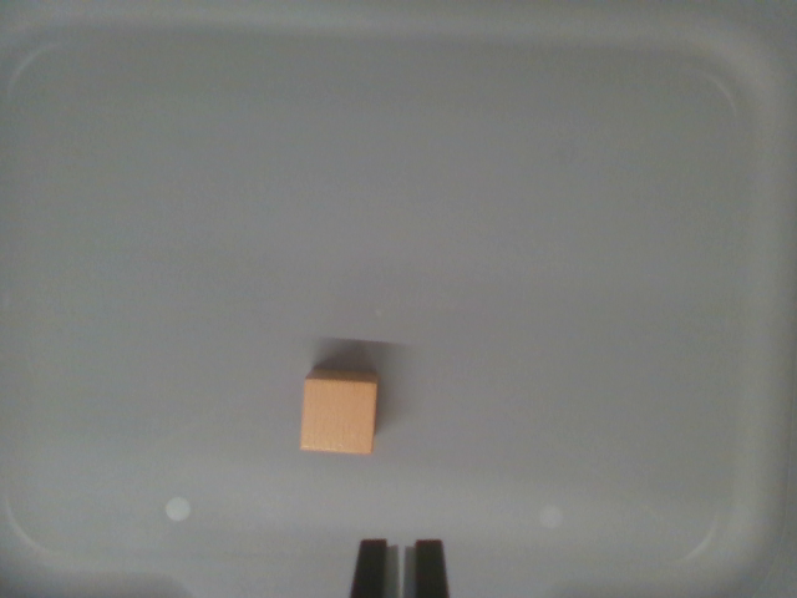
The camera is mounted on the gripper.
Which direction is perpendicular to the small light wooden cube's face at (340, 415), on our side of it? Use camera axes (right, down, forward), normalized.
[-0.02, 0.05, -1.00]
